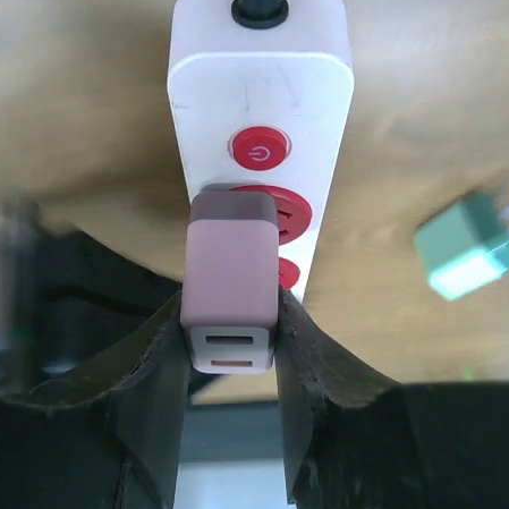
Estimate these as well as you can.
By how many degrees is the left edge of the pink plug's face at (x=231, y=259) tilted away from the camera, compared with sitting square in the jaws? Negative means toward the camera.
2

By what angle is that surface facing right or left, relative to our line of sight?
Left by 6 degrees.

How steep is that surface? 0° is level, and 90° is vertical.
72 degrees.

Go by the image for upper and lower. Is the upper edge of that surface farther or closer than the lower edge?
Farther.

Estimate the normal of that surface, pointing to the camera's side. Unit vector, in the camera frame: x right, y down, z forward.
x=-0.04, y=-0.45, z=-0.89

